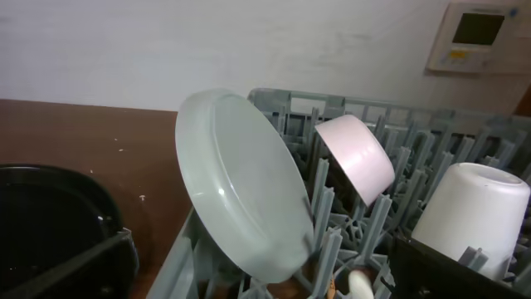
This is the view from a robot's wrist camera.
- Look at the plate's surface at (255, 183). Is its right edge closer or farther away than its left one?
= Farther away.
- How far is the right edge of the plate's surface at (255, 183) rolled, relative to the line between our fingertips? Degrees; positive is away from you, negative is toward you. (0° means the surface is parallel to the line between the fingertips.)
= 56
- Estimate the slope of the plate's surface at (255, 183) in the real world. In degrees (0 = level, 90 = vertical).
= 52 degrees.
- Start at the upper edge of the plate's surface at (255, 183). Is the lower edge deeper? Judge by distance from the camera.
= Nope.
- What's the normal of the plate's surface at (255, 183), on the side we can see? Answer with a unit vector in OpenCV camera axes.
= x=0.83, y=-0.42, z=-0.36
